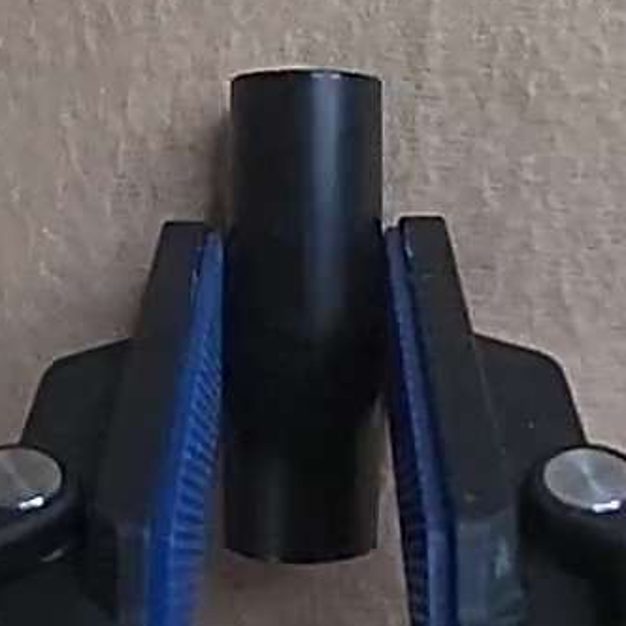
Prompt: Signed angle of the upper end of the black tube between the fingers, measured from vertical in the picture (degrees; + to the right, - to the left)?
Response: 1

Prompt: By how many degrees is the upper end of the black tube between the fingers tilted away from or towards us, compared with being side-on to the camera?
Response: Towards by 7°.

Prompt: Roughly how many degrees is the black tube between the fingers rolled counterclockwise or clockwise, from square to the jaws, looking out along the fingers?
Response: 0°.

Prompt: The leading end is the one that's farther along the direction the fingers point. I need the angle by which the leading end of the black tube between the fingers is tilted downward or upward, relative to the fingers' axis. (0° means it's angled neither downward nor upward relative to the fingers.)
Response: Up by 64°.

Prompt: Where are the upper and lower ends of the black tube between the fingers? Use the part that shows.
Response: x=301, y=68 and x=296, y=564

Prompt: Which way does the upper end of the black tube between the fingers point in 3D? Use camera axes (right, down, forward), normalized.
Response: [0.01, -0.99, -0.12]

